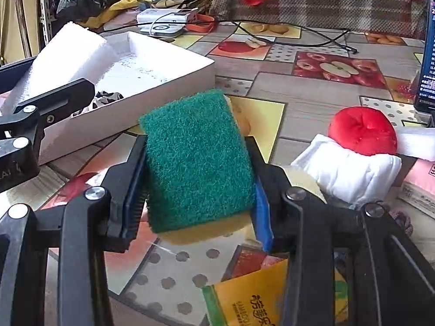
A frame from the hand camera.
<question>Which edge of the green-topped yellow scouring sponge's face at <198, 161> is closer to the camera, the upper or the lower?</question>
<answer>The lower edge.</answer>
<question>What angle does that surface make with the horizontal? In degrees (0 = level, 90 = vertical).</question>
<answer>28°.</answer>
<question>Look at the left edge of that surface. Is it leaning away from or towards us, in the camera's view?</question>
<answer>Away from us.</answer>
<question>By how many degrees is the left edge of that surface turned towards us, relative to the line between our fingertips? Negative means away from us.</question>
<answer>-11</answer>
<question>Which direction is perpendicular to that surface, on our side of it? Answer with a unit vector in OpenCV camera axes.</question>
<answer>x=-0.12, y=-0.33, z=-0.94</answer>
